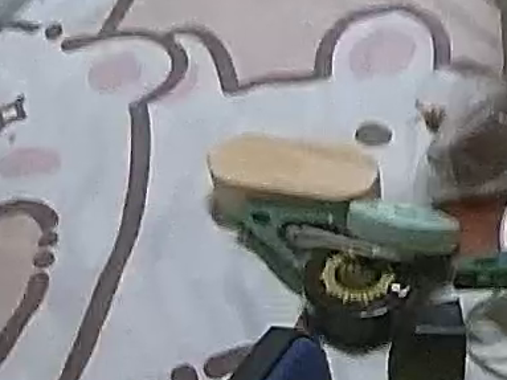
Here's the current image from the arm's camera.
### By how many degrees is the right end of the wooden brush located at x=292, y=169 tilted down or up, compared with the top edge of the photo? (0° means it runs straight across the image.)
Down by 6 degrees

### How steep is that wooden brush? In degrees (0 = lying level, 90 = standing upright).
3 degrees

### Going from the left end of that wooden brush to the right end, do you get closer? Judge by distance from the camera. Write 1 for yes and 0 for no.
1

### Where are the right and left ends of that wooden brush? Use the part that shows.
x=379, y=177 and x=207, y=160

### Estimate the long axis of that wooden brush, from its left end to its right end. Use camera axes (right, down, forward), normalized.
x=0.92, y=0.09, z=-0.38

